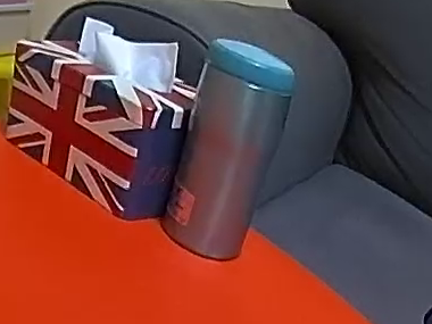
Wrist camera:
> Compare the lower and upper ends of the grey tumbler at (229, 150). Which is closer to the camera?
Upper
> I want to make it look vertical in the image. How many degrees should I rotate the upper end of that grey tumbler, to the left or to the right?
Turn it left by 15 degrees
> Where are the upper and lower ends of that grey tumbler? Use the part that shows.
(255, 45) and (198, 255)
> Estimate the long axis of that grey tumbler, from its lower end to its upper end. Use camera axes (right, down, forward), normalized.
x=0.29, y=-0.91, z=-0.30
